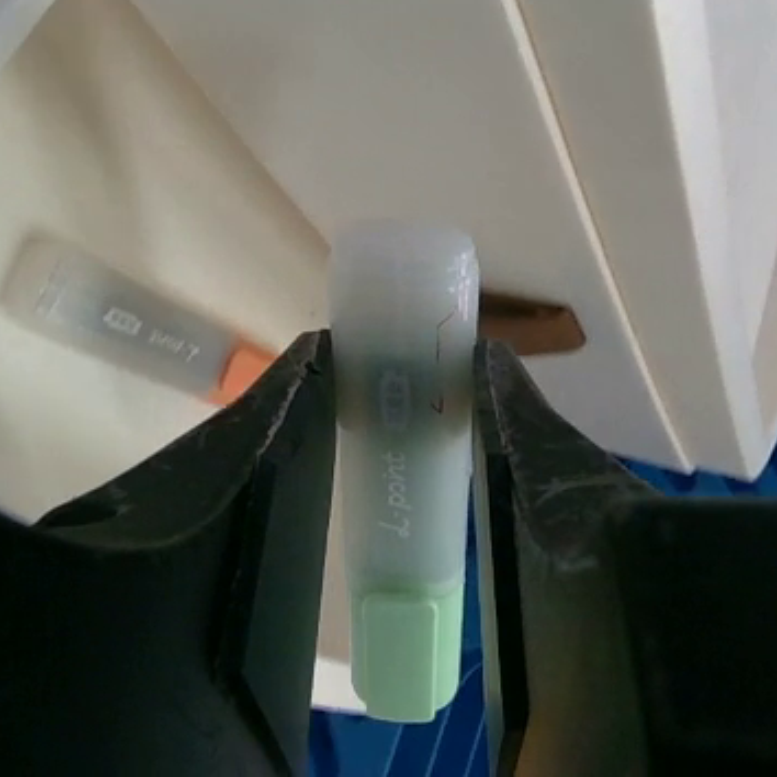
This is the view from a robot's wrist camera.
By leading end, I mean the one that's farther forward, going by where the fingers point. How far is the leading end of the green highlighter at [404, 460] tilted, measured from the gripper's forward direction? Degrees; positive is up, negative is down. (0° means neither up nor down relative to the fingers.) 65
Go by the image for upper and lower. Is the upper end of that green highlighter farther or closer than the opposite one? Closer.
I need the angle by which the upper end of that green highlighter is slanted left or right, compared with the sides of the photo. 0 degrees.
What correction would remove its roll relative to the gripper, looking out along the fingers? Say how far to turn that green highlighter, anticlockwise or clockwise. Turn it 1 degree anticlockwise.
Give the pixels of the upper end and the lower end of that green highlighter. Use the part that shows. [405, 224] and [404, 723]
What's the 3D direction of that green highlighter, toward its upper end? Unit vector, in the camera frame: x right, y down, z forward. x=-0.01, y=-0.82, z=-0.57
